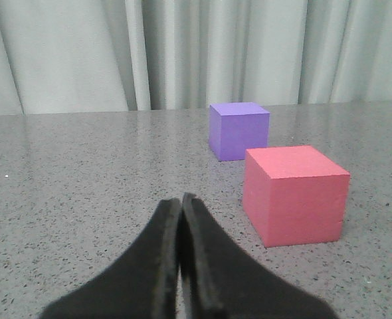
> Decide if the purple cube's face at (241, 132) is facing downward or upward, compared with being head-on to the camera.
Down.
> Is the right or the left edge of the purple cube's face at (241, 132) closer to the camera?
Left.
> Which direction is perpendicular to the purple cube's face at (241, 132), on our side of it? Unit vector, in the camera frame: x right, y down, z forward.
[0.17, 0.40, -0.90]
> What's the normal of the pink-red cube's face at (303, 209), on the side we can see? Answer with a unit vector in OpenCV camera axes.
[0.14, 0.38, -0.91]
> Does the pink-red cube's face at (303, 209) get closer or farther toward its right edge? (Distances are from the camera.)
Farther.
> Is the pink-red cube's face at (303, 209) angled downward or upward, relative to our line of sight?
Down.
